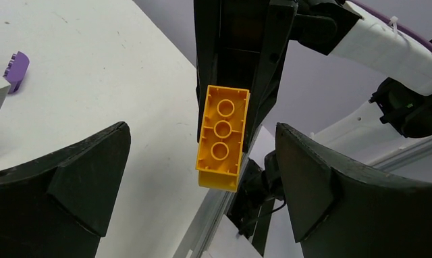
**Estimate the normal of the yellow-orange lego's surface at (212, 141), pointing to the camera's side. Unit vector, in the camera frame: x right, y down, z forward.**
(-0.13, -0.10, -0.99)

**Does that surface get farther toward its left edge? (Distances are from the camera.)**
yes

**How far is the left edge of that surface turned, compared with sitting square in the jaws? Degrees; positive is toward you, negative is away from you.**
-8

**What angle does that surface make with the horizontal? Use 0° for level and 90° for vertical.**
59 deg

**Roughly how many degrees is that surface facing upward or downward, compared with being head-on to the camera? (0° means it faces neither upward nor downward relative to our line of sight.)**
3 deg up

